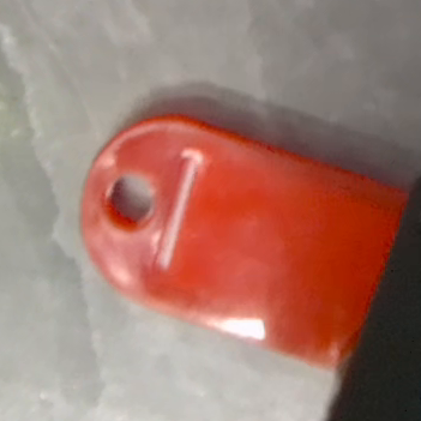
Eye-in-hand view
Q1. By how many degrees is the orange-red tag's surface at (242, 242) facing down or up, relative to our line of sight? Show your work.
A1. Normal (right, down, forward): [-0.32, 0.38, -0.87]
Result: down by 25 deg

